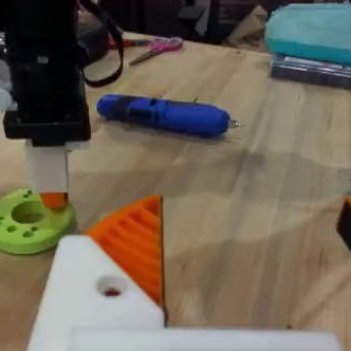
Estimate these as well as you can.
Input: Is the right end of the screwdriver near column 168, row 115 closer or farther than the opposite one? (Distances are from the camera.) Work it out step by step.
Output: Ends: right column 238, row 126; left column 97, row 104
Axis, left to right (right, down, forward): (0.95, 0.19, -0.24)
Result: closer
